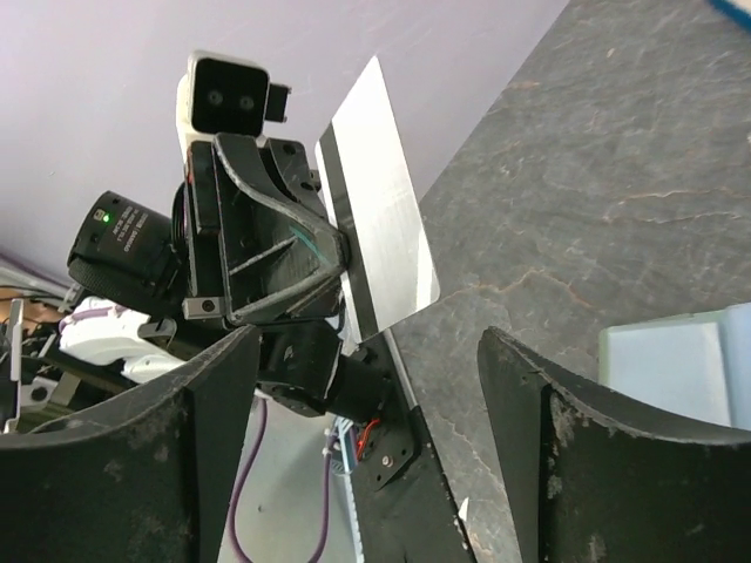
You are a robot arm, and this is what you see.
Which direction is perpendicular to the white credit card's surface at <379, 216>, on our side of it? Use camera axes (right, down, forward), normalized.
(-0.84, 0.03, -0.54)
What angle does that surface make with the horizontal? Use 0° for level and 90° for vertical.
27 deg
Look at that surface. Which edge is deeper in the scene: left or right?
left
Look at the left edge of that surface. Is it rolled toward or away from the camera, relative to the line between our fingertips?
away
